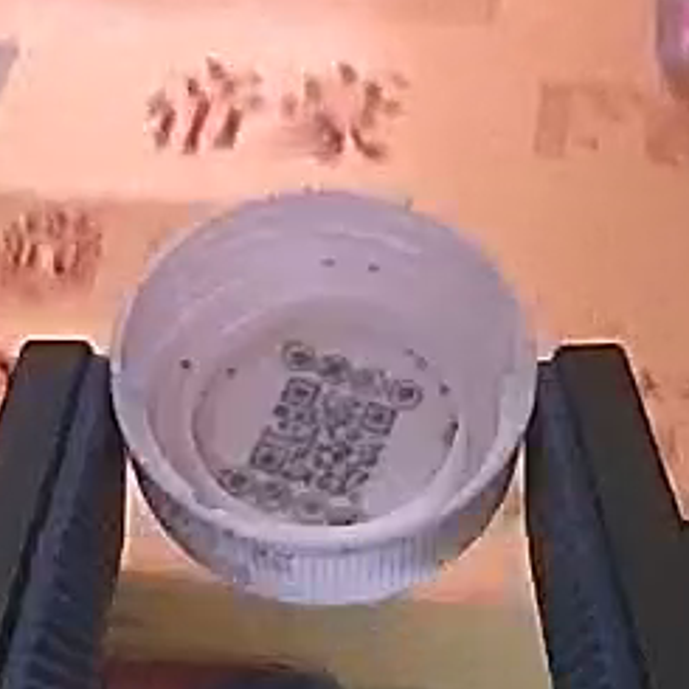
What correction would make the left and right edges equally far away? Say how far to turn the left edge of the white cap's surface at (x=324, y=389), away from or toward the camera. turn it 7° toward the camera
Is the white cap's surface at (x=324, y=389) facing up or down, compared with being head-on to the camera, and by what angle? 14° up
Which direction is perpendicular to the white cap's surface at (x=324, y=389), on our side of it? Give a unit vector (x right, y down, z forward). [-0.11, -0.26, -0.96]
